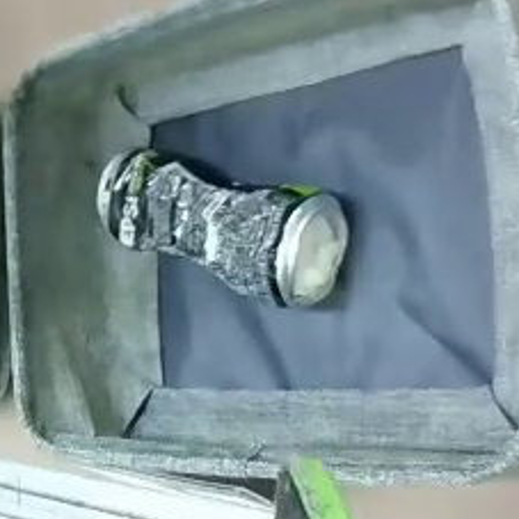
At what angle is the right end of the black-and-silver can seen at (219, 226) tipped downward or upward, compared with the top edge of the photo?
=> 19° downward.
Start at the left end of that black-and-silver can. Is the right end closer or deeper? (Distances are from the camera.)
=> Closer.
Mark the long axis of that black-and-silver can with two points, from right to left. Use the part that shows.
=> (341, 268) and (97, 186)
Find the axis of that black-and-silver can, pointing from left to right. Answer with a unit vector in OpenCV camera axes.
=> [0.82, 0.29, -0.49]
